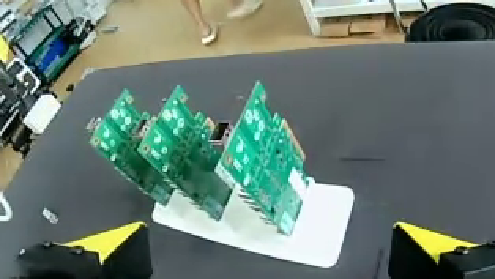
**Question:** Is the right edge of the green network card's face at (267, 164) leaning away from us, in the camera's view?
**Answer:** yes

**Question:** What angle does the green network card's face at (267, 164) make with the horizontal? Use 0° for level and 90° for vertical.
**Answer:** 89 deg

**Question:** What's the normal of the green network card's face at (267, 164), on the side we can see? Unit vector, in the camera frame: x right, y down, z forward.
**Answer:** x=0.83, y=0.05, z=-0.55

